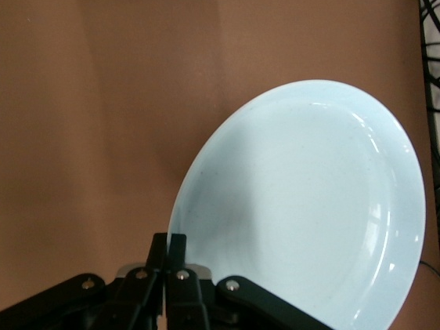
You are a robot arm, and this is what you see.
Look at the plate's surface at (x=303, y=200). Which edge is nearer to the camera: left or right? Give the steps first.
Normal (right, down, forward): (0.30, 0.24, -0.92)
Result: The left edge
